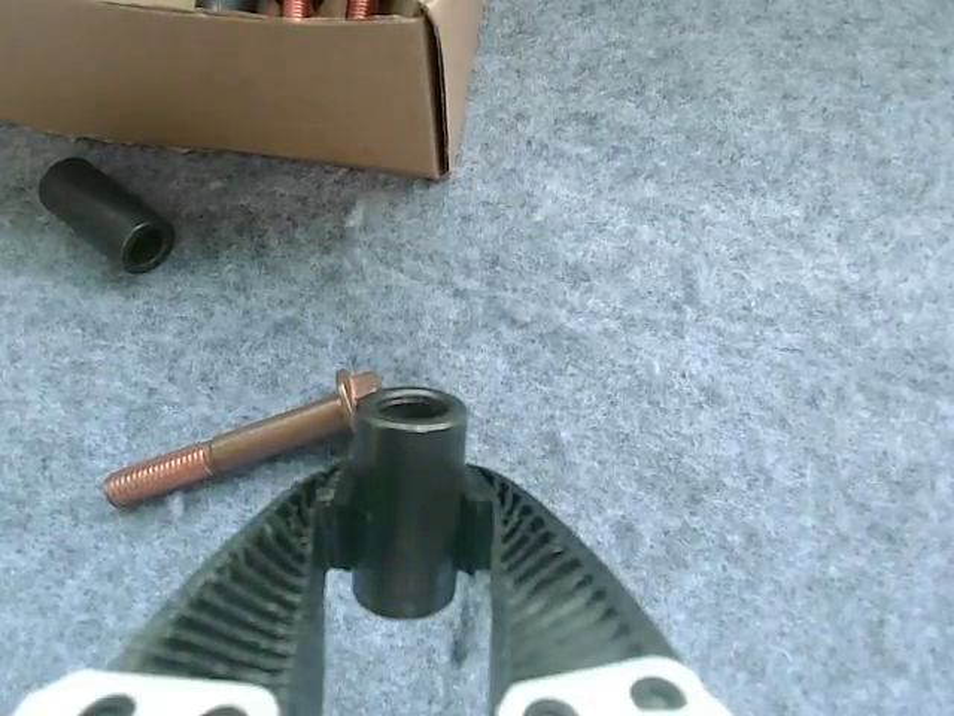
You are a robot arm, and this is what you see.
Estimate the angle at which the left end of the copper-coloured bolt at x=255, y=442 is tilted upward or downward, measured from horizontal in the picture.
Down by 21 degrees
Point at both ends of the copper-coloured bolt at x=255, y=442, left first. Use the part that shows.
x=107, y=499 and x=385, y=392
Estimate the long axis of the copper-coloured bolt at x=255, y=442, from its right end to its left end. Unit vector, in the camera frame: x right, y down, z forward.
[-0.93, 0.36, 0.02]
